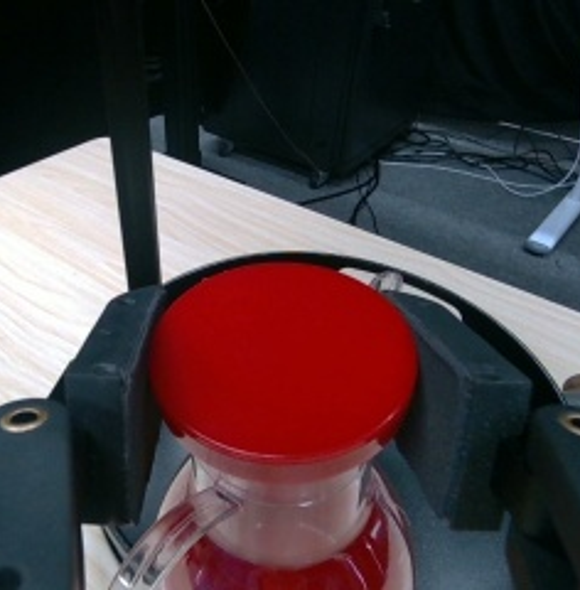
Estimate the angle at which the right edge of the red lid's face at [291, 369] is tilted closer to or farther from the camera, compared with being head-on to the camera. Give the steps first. Normal (right, down, forward): [0.04, -0.73, -0.68]
Result: 4° farther.
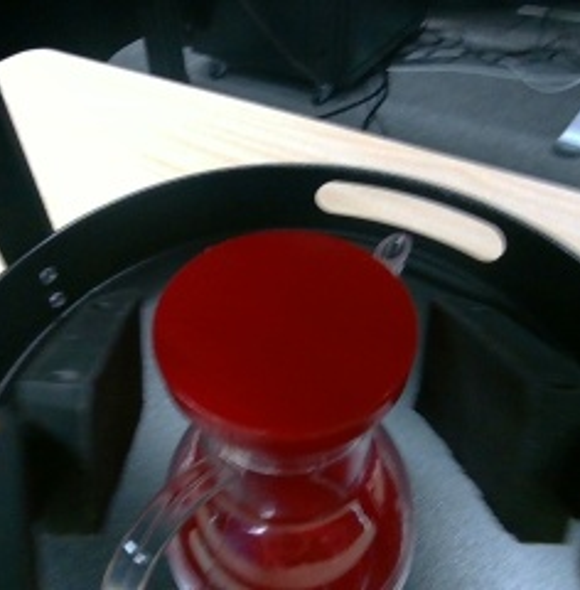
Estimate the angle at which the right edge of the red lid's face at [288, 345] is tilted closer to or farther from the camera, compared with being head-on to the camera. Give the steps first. Normal (right, down, forward): [0.02, -0.63, -0.77]
Result: 1° farther.
